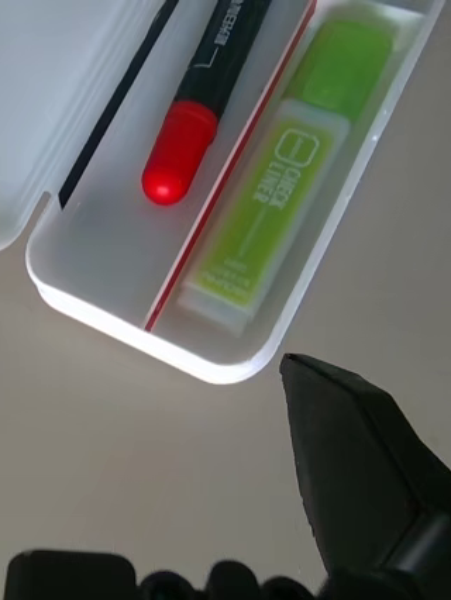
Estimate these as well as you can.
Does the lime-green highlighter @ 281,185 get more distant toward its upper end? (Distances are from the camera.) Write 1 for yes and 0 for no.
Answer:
1
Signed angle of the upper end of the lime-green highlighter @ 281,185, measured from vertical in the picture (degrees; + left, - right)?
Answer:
-26
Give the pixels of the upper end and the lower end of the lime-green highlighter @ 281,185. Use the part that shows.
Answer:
364,19 and 213,321
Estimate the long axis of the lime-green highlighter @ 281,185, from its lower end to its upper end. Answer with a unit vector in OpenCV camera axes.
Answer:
x=0.42, y=-0.87, z=0.27
